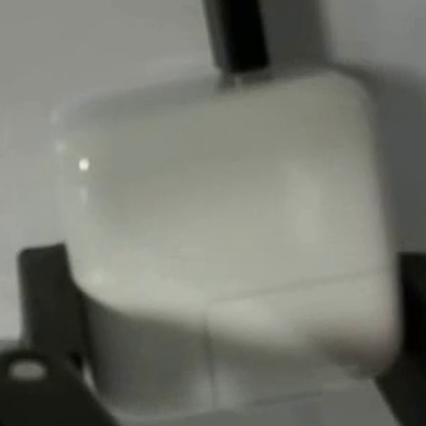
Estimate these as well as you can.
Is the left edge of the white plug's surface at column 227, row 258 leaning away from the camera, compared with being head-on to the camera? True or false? false
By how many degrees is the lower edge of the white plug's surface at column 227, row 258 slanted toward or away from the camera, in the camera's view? 3 degrees away from the camera
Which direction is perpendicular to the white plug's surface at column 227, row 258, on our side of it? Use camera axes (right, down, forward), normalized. (0.15, 0.01, -0.99)
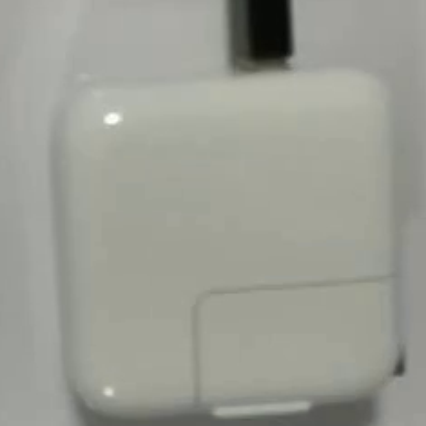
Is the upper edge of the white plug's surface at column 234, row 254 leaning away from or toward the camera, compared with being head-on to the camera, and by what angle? 6 degrees toward the camera
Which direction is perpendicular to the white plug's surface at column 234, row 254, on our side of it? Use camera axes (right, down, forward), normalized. (0.12, 0.07, -0.99)
